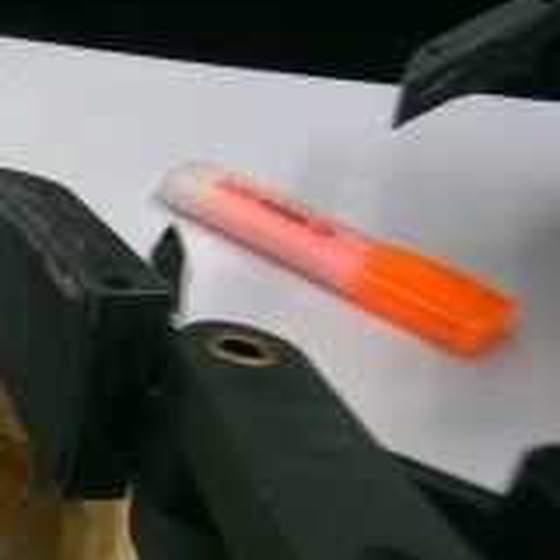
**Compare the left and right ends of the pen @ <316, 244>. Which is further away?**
left

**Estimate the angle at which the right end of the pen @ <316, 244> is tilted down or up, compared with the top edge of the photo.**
26 degrees down

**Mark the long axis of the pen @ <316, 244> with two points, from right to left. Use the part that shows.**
<495, 330> and <168, 173>

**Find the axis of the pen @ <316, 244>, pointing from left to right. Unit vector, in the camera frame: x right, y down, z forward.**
(0.81, 0.50, -0.32)

